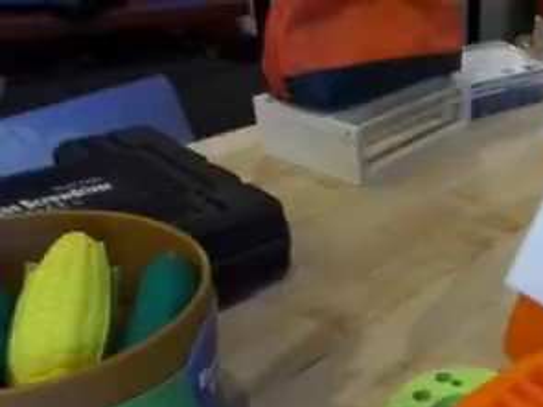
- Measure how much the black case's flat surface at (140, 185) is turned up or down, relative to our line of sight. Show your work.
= Normal (right, down, forward): [-0.11, -0.88, -0.45]
Result: up by 65 deg
